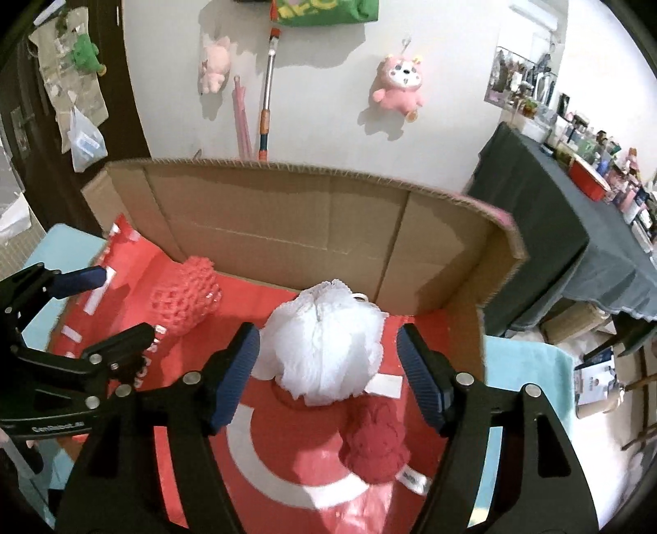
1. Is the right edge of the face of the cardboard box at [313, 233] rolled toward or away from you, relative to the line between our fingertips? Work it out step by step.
Normal (right, down, forward): x=-0.22, y=0.76, z=-0.62
Line between the fingertips: x=1.00, y=0.00, z=0.01
Result: toward
